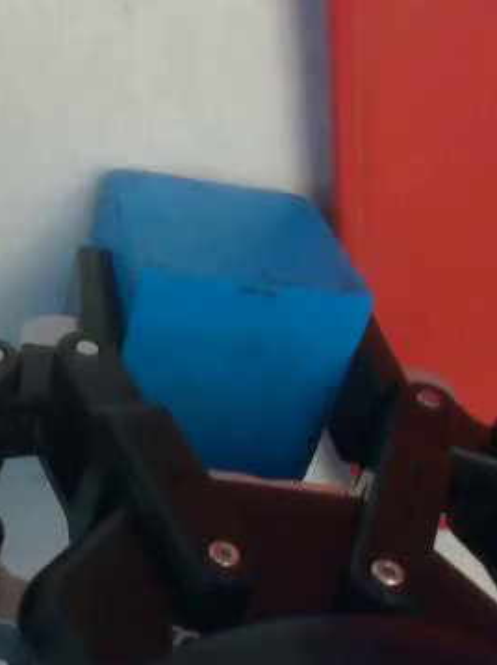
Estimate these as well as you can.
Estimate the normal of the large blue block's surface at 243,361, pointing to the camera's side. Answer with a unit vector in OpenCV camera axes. x=0.13, y=0.46, z=-0.88
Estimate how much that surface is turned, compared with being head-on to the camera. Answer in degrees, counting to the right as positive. 8
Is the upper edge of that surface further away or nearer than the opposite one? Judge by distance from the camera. Nearer.
